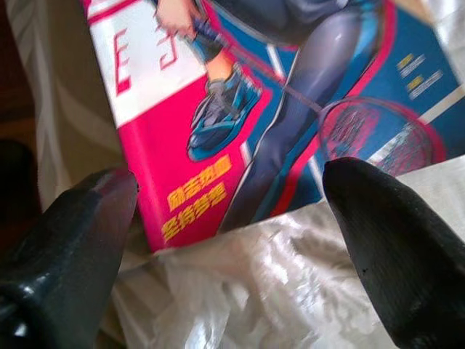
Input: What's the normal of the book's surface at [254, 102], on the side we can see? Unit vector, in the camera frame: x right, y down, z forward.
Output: [-0.01, -0.11, -0.99]
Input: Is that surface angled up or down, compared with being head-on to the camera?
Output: Up.
